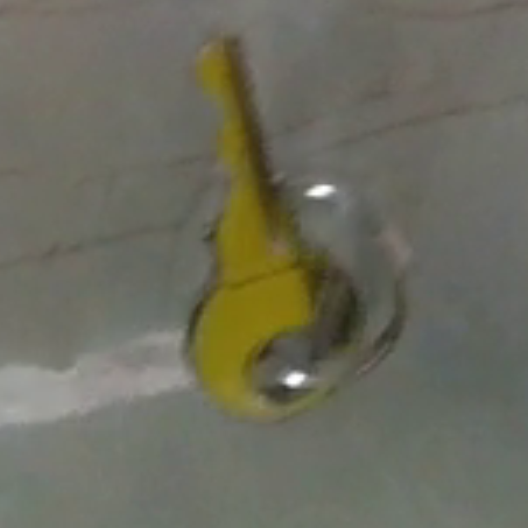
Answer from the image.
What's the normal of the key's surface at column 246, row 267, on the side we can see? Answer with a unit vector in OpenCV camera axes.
[-0.05, 0.41, -0.91]
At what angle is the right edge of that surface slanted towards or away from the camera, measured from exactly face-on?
towards by 4°
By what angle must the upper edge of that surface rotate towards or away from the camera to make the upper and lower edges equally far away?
turn it away from the camera by 24°
